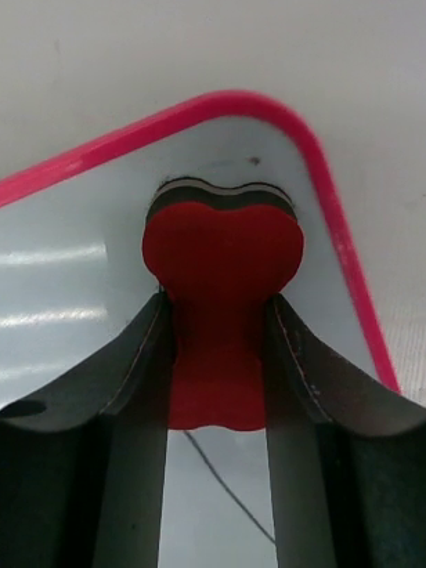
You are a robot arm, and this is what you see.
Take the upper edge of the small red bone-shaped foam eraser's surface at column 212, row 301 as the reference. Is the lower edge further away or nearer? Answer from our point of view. Further away
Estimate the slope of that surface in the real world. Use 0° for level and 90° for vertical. 30°
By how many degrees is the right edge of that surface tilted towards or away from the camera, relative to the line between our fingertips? Away from the camera by 1°
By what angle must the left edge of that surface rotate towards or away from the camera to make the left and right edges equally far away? 0°
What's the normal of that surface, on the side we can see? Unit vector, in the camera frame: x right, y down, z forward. x=0.00, y=0.48, z=-0.87
